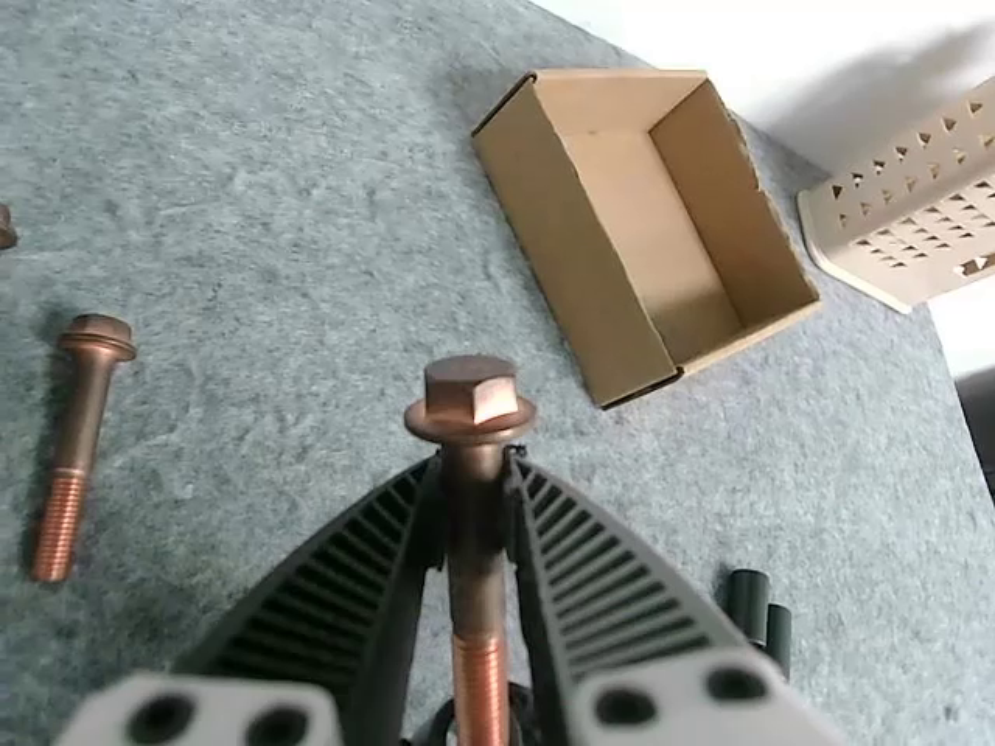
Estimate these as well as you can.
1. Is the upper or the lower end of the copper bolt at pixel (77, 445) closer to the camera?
lower
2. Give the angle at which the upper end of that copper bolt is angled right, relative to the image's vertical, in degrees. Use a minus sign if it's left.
13
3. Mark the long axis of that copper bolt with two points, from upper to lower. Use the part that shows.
(106, 316) and (47, 581)
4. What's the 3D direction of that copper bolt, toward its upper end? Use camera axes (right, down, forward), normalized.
x=0.04, y=-0.95, z=0.30
